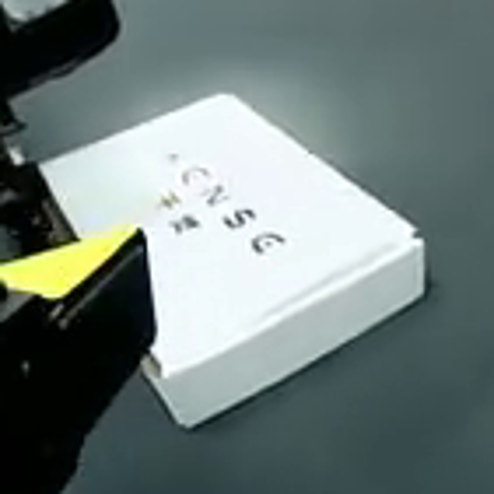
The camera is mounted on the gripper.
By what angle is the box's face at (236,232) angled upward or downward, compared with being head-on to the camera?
up by 51°
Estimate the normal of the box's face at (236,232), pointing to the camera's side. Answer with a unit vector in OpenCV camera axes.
x=-0.19, y=-0.75, z=-0.64
